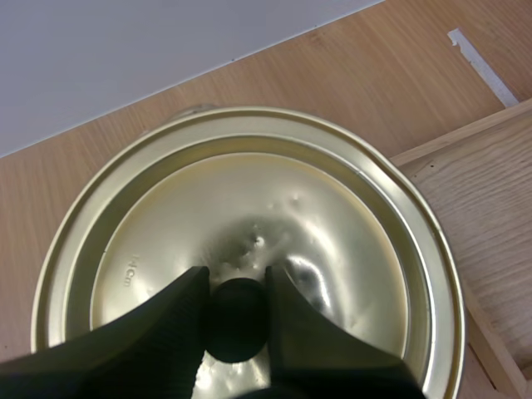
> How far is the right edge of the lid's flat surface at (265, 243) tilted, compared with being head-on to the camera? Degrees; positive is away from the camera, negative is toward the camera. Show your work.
Normal (right, down, forward): (-0.07, -0.13, -0.99)
Result: -4
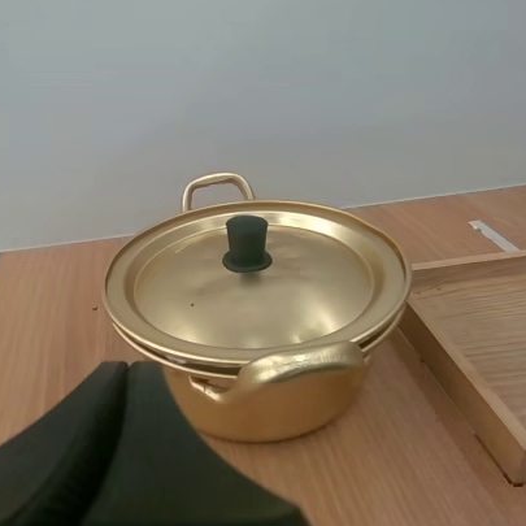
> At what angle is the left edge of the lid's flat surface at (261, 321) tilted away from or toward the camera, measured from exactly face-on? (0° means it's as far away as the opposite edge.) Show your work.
Normal (right, down, forward): (-0.04, -0.83, -0.55)
Result: 3 degrees away from the camera
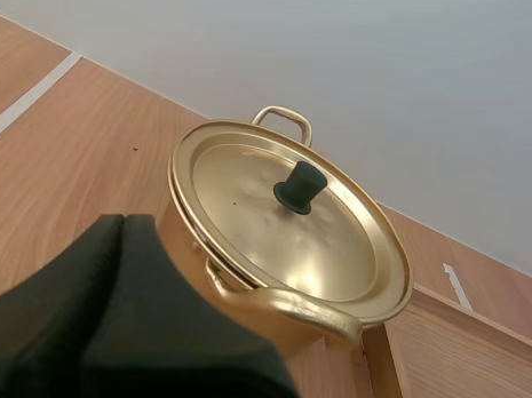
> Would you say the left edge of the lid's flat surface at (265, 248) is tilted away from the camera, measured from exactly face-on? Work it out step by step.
Normal (right, down, forward): (0.48, -0.70, -0.53)
Result: no
